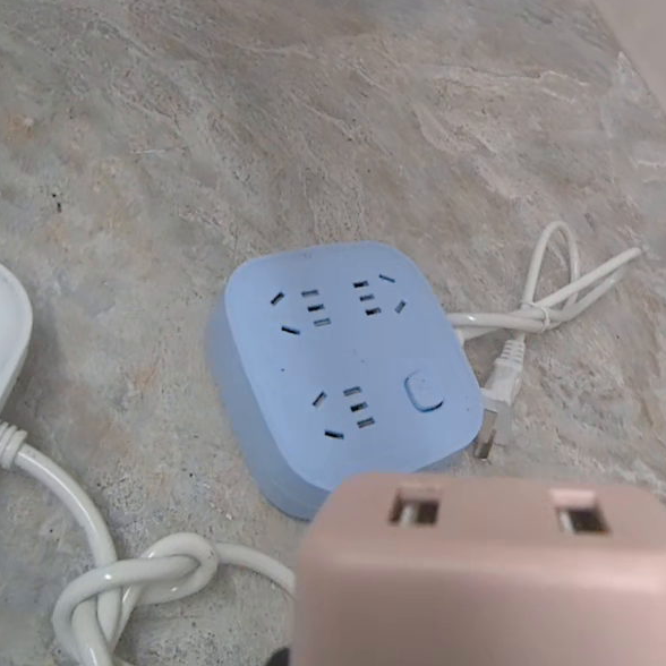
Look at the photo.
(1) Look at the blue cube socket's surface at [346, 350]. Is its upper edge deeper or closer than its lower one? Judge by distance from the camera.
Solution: Deeper
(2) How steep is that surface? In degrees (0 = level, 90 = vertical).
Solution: 3°
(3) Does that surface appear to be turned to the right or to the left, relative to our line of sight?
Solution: Right
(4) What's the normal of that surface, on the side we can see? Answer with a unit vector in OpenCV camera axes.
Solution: (0.38, -0.49, -0.78)
